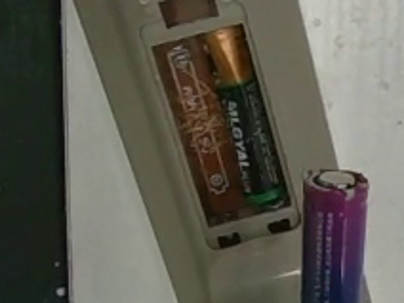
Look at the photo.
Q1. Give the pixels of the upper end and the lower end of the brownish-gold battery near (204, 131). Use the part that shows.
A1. (177, 40) and (230, 219)

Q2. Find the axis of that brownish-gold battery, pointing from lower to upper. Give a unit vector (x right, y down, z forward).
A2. (-0.27, -0.93, -0.23)

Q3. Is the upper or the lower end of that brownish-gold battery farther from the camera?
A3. Lower.

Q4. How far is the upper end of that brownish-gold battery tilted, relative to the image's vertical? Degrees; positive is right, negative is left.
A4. -17

